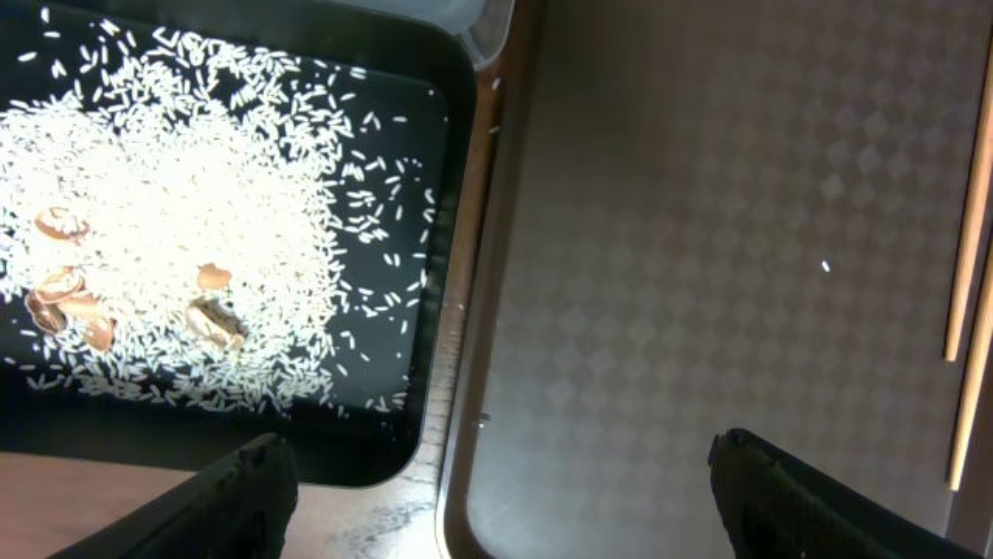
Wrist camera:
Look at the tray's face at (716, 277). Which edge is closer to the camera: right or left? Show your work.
Normal (right, down, forward): [0.10, 0.07, -0.99]
Result: The left edge
